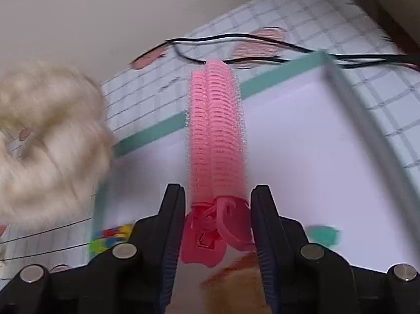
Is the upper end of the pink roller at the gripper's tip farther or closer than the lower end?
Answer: farther
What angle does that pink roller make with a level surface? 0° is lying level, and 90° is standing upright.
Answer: 4°
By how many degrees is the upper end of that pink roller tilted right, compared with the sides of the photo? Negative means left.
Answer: -1
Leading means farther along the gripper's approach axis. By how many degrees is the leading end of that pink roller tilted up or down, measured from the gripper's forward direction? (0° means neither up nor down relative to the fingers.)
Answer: 36° up
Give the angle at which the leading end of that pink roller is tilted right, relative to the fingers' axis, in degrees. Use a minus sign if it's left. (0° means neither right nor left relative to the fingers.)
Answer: 0
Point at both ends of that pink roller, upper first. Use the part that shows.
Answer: (215, 61) and (218, 266)
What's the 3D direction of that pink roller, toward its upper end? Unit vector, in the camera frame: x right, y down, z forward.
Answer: [0.00, -0.85, 0.52]
